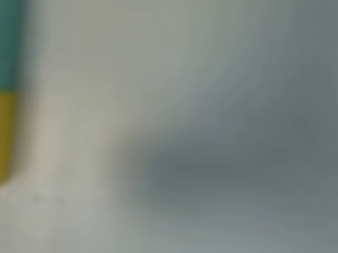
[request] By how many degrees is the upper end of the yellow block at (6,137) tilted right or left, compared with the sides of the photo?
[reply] Right by 3°.
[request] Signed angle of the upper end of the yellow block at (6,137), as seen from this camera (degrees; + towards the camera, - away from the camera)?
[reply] 14
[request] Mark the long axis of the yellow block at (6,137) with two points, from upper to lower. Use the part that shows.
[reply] (8,92) and (3,182)
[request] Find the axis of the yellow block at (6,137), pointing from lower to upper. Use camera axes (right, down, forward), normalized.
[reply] [0.15, -0.97, -0.17]
